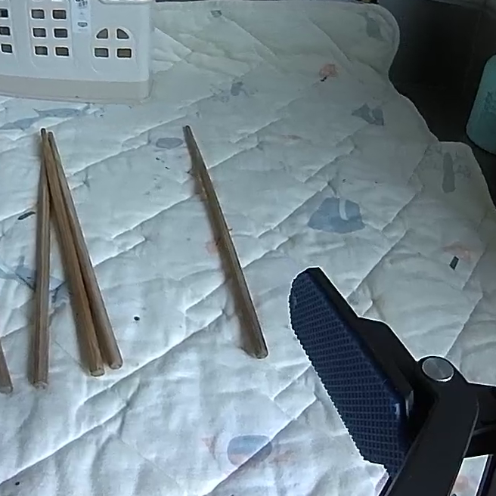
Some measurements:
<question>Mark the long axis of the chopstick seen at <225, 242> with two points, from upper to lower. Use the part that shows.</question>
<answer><185, 126> and <261, 358></answer>
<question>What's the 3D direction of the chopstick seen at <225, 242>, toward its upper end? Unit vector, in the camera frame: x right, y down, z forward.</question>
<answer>(-0.27, -0.70, 0.67)</answer>
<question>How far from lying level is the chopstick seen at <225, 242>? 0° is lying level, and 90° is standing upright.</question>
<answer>1°</answer>
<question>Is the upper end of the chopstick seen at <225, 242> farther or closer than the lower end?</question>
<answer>Farther</answer>
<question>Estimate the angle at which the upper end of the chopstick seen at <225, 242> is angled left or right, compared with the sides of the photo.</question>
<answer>Left by 18°</answer>
